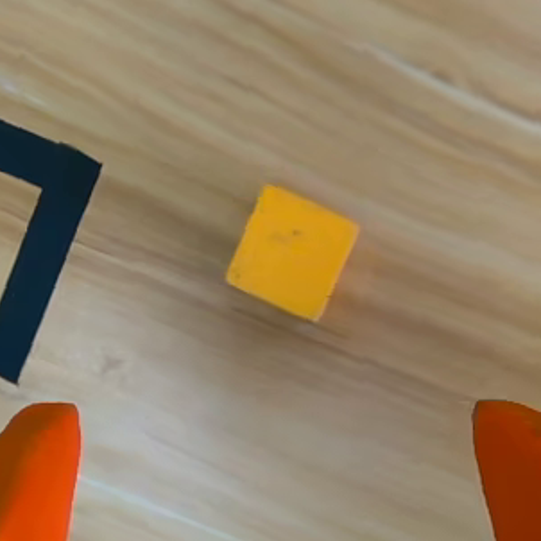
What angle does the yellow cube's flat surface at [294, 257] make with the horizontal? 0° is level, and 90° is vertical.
2°.
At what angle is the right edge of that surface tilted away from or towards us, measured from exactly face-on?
Away by 5°.
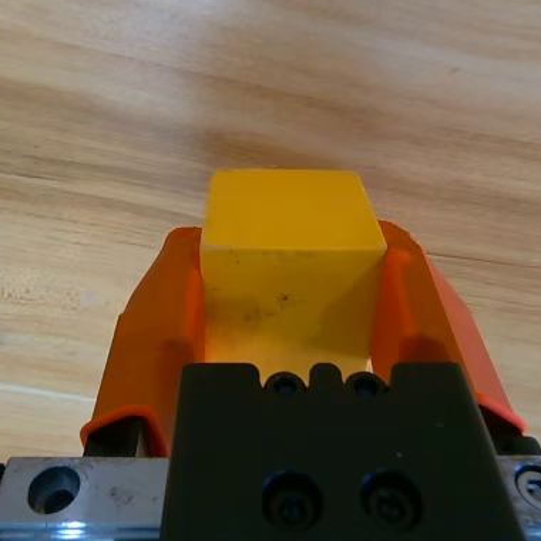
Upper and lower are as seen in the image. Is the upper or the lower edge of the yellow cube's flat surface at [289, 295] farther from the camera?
Lower.
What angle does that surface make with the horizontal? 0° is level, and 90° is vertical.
1°.
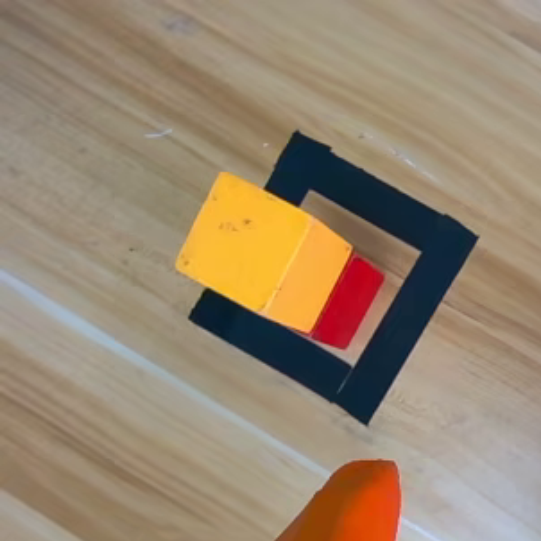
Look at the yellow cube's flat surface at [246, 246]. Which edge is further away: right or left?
Left.
